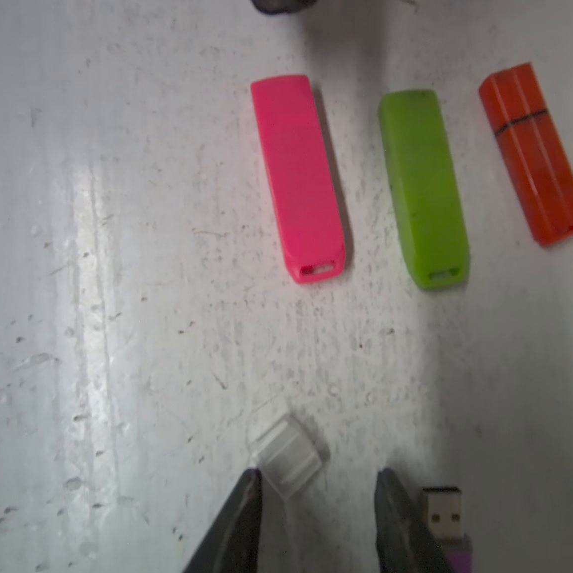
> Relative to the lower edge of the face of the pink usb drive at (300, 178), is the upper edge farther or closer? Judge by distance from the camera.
Farther
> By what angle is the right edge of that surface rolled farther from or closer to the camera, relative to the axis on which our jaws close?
9° farther from the camera
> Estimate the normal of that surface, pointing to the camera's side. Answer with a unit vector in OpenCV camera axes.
(0.05, -0.12, -0.99)
